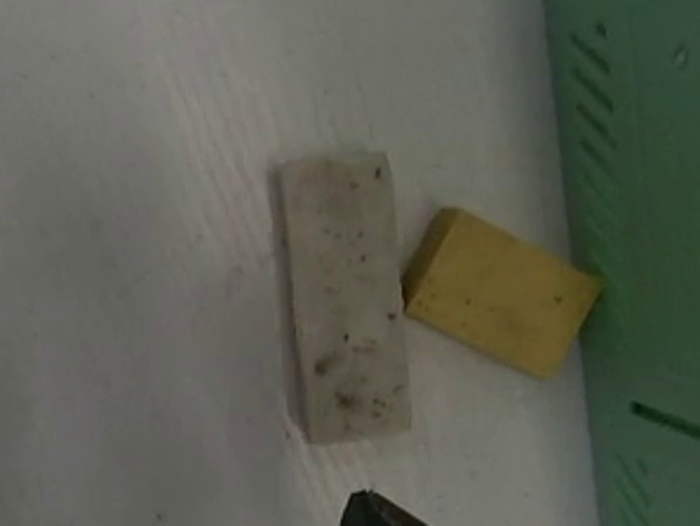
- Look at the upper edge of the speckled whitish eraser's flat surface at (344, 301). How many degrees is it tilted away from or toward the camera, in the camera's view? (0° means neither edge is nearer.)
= 6 degrees toward the camera
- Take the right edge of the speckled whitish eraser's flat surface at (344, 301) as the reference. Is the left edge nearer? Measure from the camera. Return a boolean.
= true
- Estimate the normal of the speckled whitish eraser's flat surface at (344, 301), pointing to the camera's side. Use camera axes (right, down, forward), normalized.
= [0.21, 0.06, -0.98]
